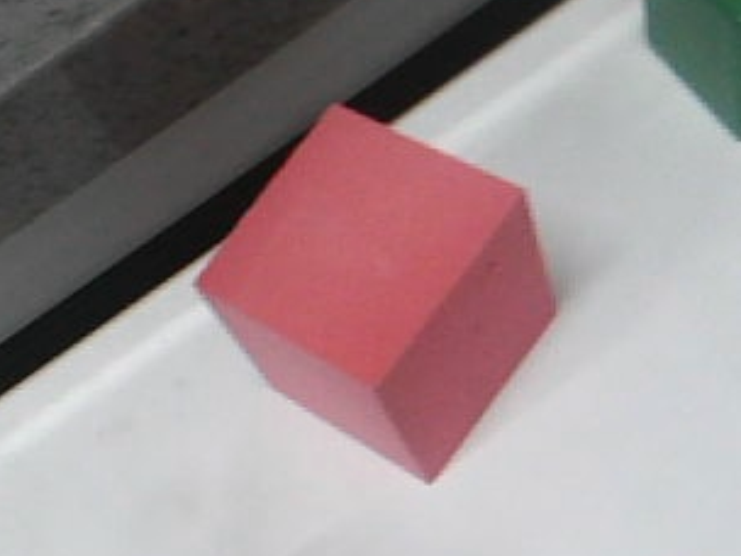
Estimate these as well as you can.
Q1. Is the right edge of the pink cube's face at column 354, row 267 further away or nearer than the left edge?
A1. Nearer

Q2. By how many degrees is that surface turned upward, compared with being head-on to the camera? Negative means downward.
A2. 30

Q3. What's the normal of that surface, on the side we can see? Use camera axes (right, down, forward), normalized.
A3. (-0.28, -0.48, -0.83)

